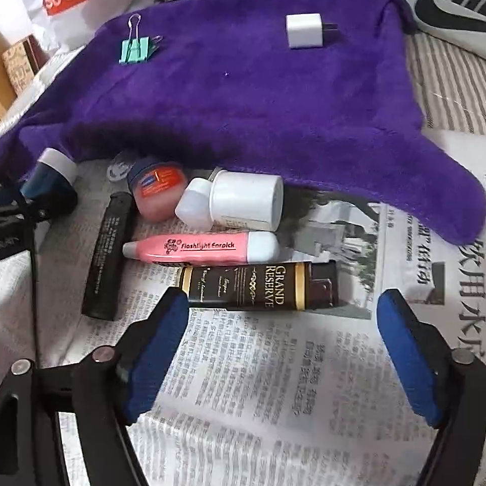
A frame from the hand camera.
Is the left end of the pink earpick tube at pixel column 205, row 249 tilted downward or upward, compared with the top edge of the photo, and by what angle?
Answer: 0°
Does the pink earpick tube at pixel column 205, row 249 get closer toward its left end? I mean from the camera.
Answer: no
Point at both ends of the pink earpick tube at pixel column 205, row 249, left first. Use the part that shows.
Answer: column 123, row 249 and column 287, row 248
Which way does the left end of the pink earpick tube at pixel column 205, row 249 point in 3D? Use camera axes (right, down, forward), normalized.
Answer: (-0.98, 0.02, 0.22)
